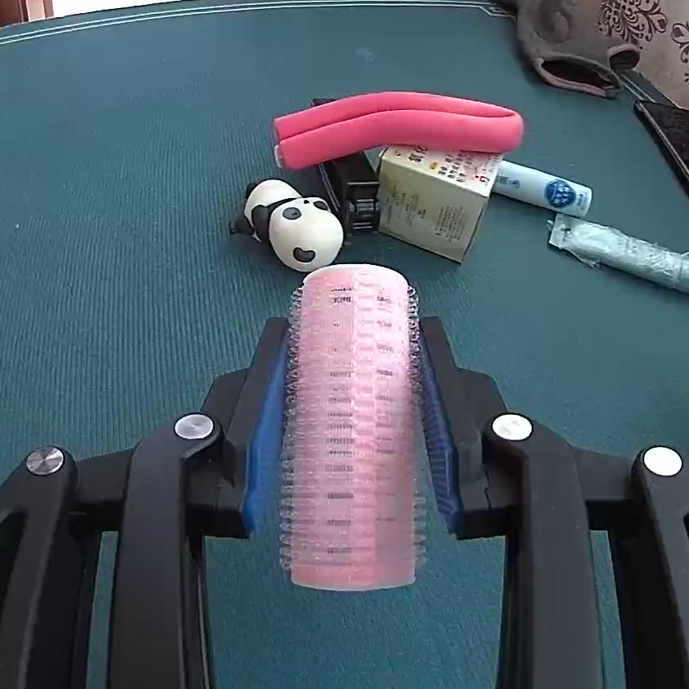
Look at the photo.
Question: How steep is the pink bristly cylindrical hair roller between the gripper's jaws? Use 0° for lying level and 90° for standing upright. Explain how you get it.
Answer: Ends: upper (364, 264); lower (344, 591)
Axis, lower to upper (right, down, forward): [0.07, -0.94, 0.33]
Up: [0.09, -0.52, -0.85]
Result: 12 degrees

